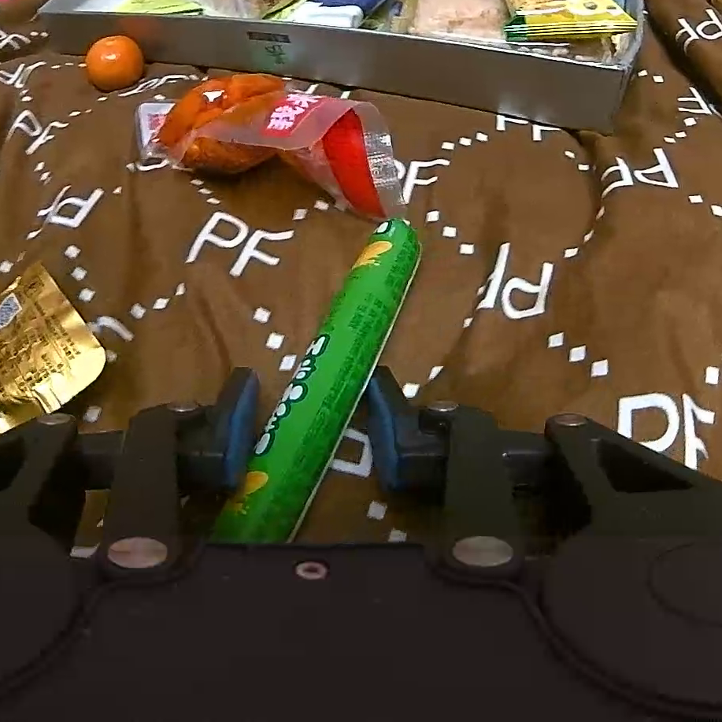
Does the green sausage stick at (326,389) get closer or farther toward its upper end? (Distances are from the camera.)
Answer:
farther
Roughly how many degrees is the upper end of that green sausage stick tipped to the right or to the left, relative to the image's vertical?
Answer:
right by 25°
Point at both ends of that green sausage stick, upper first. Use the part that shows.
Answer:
(403,219) and (244,555)
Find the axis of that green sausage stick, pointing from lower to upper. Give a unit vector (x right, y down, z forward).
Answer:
x=0.30, y=-0.70, z=0.65
